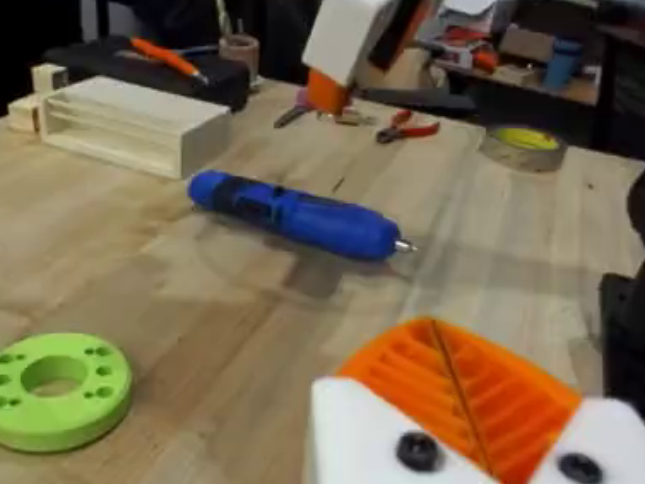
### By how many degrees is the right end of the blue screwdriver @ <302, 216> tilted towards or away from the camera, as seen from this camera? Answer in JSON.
{"direction": "towards", "degrees": 22}

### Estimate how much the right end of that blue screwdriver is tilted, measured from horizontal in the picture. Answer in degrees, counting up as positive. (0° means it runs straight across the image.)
-17

